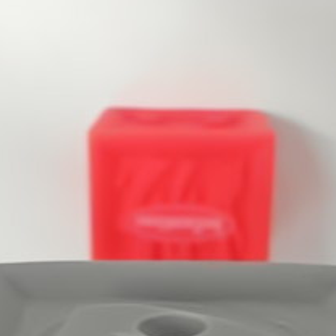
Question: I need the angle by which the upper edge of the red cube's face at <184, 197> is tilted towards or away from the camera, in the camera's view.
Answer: Towards by 10°

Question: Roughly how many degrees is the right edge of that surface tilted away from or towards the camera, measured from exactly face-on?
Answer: Towards by 1°

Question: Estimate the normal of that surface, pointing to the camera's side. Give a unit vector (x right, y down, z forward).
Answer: (-0.04, 0.14, -0.99)

